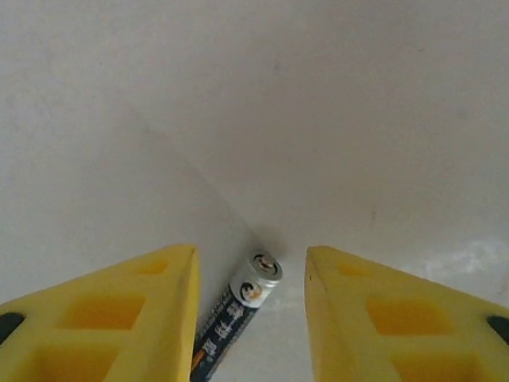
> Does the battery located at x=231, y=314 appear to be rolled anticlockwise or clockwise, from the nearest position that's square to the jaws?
Clockwise
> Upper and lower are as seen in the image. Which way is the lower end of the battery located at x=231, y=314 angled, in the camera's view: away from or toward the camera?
Away
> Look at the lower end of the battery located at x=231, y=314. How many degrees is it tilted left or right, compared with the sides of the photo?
33° left
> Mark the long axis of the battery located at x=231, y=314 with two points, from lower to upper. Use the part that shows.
x=188, y=380 and x=270, y=255
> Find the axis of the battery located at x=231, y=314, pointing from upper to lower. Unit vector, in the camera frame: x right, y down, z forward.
x=-0.51, y=0.80, z=0.30
